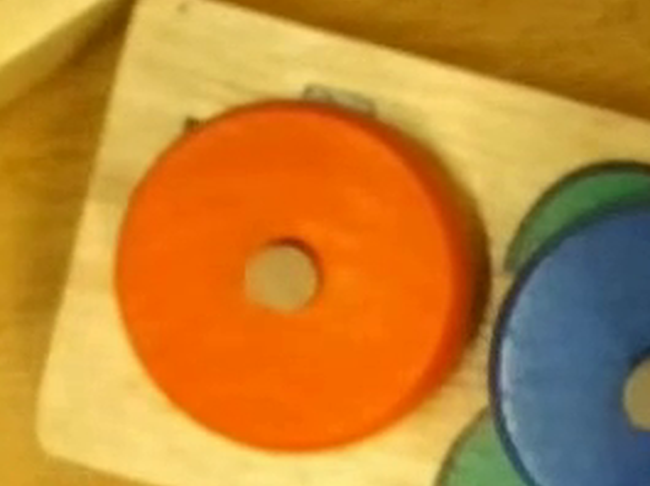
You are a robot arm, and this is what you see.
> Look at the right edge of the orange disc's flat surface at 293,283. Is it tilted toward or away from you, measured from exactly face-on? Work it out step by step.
Normal (right, down, forward): (-0.19, -0.01, -0.98)
Result: toward me
